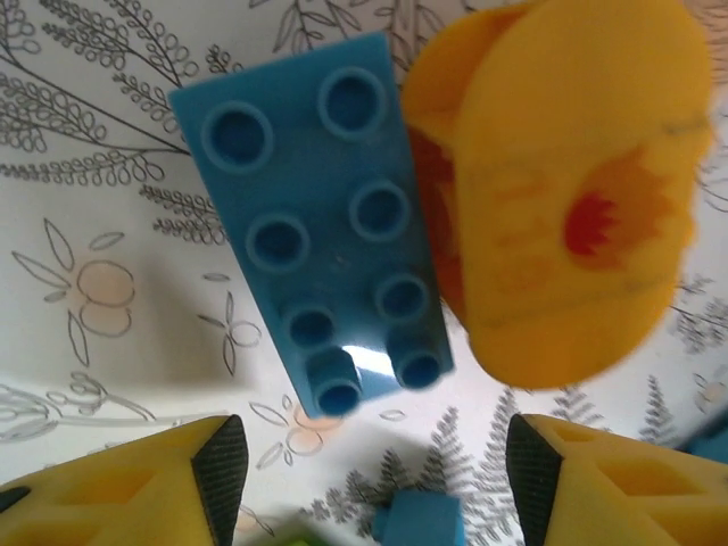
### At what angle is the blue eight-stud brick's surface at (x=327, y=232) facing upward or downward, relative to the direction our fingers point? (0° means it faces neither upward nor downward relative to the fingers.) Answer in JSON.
{"direction": "none", "degrees": 0}

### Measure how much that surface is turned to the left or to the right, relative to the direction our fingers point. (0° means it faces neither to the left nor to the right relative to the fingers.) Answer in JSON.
{"direction": "right", "degrees": 9}

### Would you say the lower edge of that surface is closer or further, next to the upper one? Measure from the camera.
further

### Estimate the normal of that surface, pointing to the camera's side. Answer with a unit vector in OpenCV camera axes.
x=0.14, y=0.43, z=-0.89

